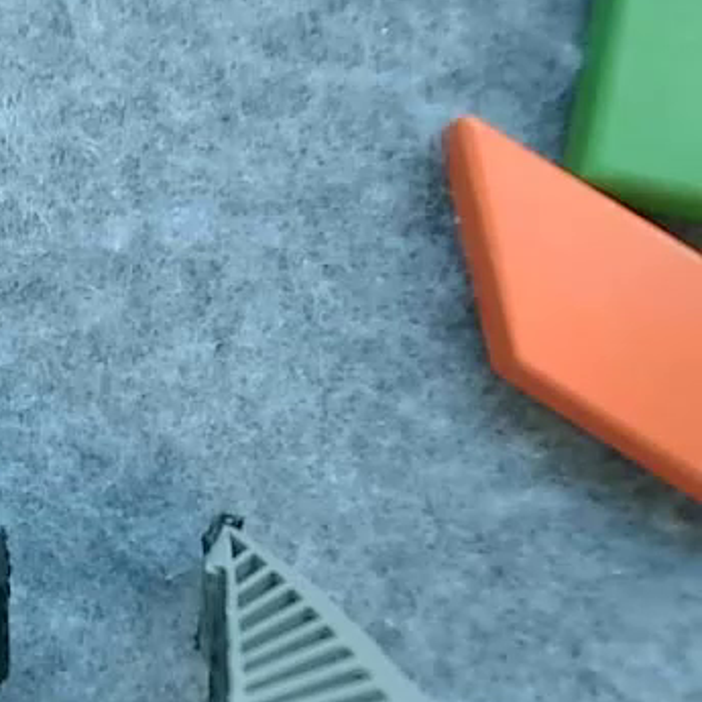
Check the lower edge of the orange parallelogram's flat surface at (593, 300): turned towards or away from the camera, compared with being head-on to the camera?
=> Towards the camera
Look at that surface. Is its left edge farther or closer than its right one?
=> Closer
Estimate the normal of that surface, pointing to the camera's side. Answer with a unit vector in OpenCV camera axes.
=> (0.18, -0.11, -0.98)
